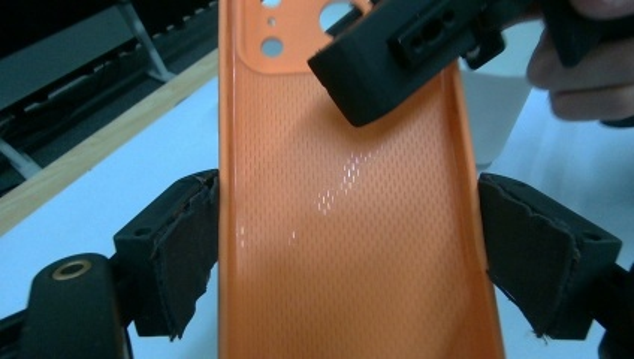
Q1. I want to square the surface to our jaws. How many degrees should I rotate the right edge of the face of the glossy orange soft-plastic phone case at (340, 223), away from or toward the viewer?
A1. 0 degrees

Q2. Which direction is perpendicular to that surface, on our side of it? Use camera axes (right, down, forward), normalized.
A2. [0.00, -0.26, -0.97]

